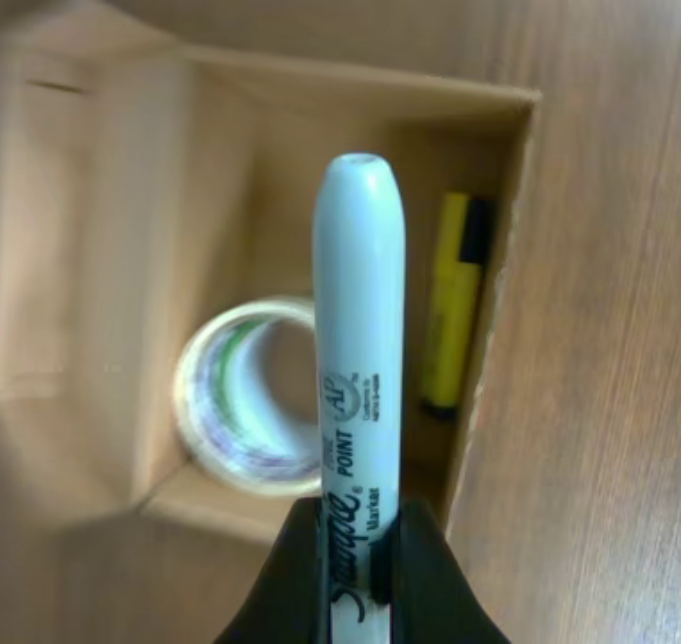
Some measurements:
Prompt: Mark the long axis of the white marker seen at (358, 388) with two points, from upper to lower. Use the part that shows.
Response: (360, 154) and (355, 642)

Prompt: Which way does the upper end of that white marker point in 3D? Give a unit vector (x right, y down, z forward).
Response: [0.00, -0.97, -0.26]

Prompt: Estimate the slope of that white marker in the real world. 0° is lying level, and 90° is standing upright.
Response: 4°

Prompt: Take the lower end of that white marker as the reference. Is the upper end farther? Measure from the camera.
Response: No

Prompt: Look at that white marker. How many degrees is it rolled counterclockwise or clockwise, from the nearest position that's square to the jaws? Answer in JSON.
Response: {"direction": "none", "degrees": 0}

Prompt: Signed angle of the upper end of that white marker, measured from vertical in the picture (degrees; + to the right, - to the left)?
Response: 1

